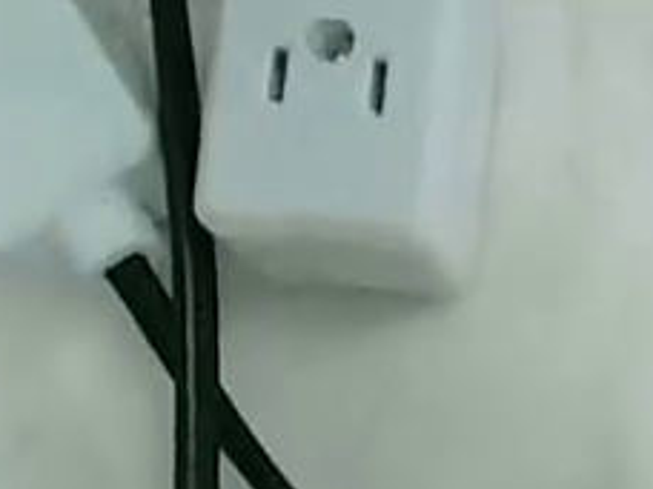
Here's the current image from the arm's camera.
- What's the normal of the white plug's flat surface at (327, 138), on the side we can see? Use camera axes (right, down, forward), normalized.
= x=-0.32, y=-0.32, z=-0.89
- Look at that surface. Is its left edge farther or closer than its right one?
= farther
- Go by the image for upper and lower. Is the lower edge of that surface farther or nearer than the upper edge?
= nearer
